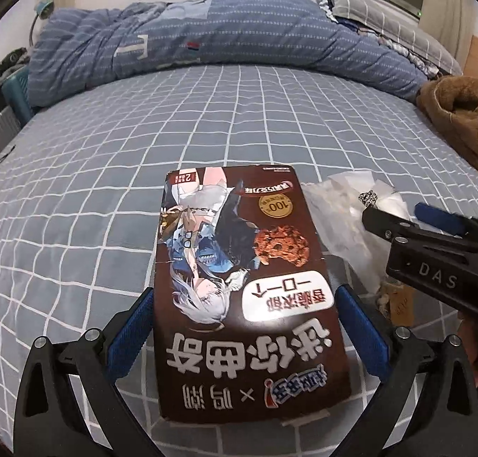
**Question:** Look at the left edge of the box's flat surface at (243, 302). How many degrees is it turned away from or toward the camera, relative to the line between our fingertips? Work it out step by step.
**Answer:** Normal (right, down, forward): [-0.02, -0.52, -0.85]
Line between the fingertips: [1.00, 0.01, -0.02]
Result: 0 degrees.

